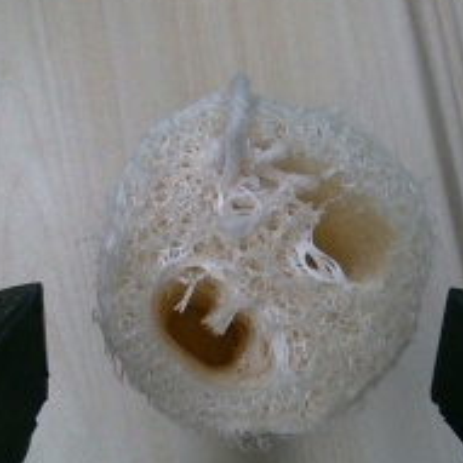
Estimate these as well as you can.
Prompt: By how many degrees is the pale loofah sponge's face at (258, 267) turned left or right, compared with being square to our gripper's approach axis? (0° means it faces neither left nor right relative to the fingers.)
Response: 0°.

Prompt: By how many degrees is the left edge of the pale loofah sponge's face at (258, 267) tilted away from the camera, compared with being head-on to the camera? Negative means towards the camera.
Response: -8

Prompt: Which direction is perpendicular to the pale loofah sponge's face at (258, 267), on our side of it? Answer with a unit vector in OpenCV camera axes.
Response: (0.09, -0.03, -1.00)

